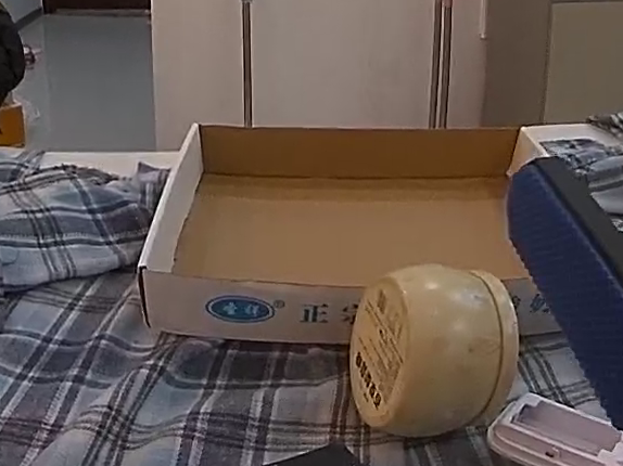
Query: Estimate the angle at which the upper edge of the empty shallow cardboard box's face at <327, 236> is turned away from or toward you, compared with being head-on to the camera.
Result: 56° away
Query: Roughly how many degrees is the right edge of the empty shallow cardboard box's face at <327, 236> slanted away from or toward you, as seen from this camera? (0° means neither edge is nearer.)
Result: 7° away
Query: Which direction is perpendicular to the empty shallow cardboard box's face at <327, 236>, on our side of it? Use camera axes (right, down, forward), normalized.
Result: [0.06, -0.83, -0.55]
